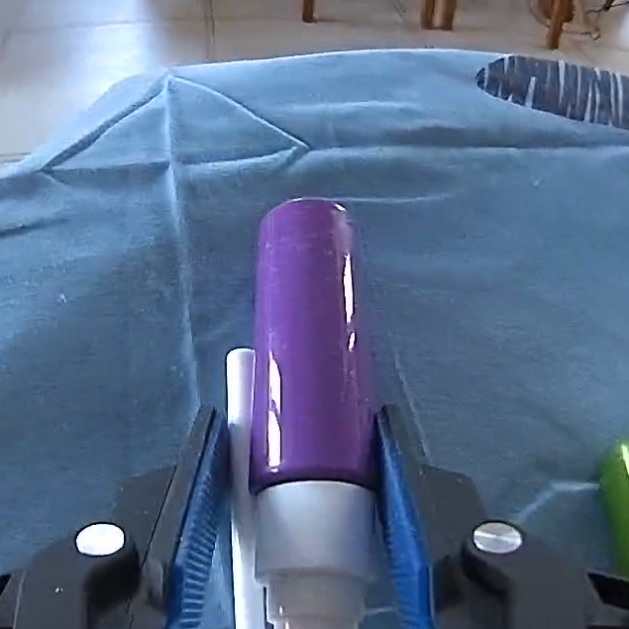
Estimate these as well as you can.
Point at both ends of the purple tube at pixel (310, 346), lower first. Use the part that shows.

(316, 492) and (303, 199)

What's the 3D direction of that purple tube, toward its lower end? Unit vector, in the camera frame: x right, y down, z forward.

(0.04, 0.77, -0.64)

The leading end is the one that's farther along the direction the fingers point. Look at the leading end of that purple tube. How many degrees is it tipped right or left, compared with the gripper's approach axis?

Left by 2 degrees

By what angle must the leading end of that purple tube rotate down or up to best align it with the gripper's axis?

Turn it down by 31 degrees

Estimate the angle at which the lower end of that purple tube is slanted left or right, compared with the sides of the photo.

Right by 3 degrees

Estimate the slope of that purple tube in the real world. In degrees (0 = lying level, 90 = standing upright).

4 degrees

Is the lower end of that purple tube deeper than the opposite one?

No

